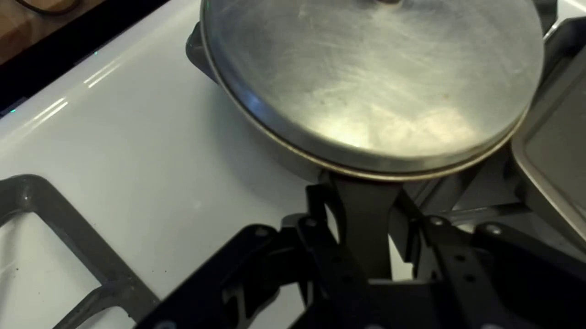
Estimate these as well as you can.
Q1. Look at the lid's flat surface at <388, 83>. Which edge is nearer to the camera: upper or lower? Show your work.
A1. Normal (right, down, forward): (0.07, -0.28, -0.96)
Result: lower

